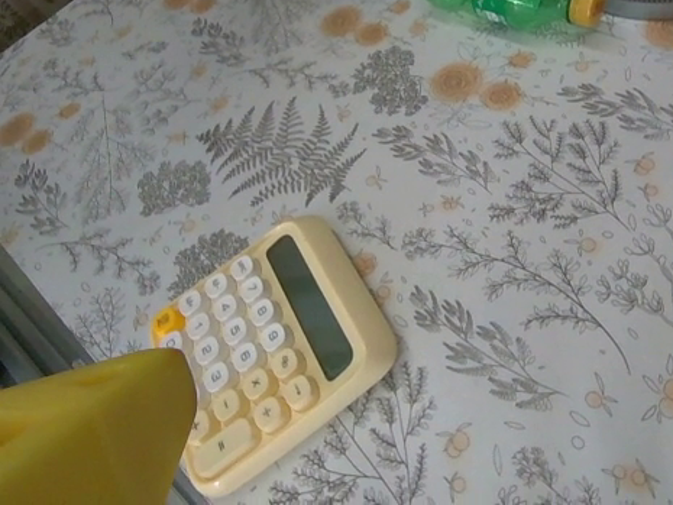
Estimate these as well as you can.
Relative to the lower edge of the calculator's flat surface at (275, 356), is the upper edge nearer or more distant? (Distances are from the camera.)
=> More distant
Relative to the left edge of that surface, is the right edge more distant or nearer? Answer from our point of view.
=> Nearer
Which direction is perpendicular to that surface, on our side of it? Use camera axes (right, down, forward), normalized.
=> [-0.40, -0.43, -0.81]
